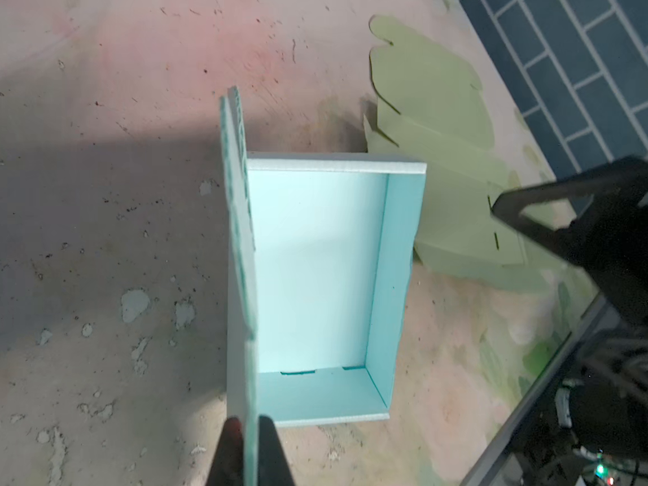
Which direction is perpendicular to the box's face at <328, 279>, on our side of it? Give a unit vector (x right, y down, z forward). [0.27, 0.37, -0.89]
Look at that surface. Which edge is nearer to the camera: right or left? The left edge.
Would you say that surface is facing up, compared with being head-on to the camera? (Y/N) N
